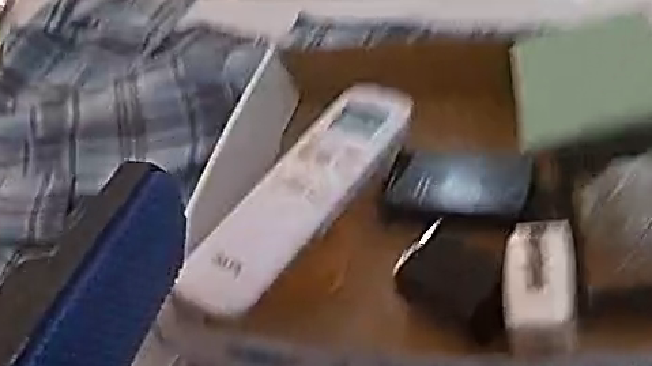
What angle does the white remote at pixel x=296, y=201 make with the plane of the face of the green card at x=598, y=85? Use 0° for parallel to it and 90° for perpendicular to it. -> 3 deg
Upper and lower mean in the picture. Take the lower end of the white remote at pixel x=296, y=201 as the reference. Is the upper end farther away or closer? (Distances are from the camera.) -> Farther away
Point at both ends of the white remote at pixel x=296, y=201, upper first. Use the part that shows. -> x=399, y=89 and x=194, y=311
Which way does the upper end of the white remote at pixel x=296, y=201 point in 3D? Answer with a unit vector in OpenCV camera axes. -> (0.58, -0.64, 0.50)
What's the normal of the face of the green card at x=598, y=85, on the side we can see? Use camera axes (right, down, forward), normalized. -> (-0.34, -0.78, -0.52)
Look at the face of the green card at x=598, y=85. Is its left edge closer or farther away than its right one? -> Farther away
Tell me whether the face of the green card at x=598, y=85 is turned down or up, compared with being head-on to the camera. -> Up
